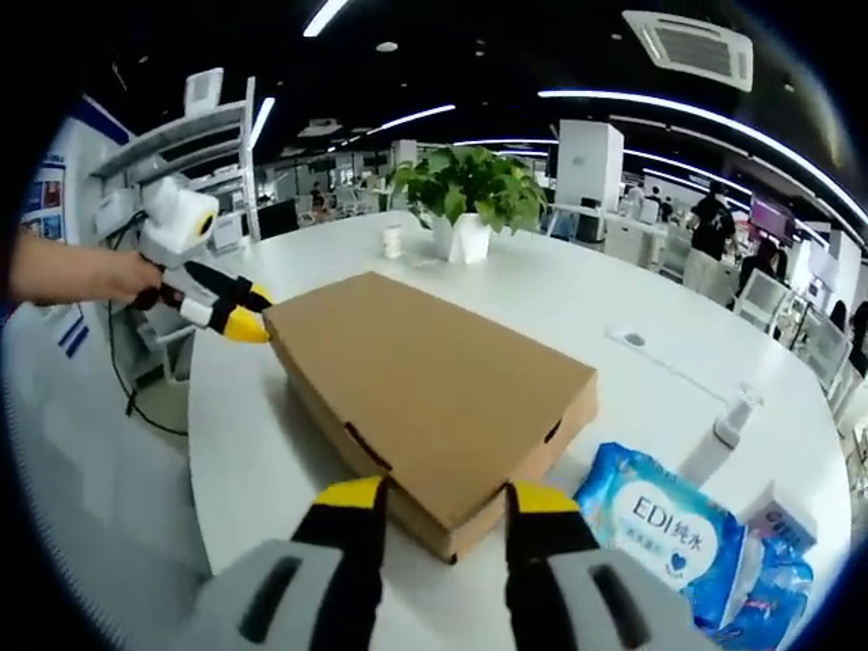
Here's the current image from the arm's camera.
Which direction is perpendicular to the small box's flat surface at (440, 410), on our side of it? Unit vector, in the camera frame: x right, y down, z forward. (-0.04, -0.85, -0.52)
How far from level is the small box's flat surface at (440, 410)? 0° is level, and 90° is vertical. 2°.
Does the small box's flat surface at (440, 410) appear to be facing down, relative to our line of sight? No.
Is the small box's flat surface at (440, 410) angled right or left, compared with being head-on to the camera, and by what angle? Left by 2°.
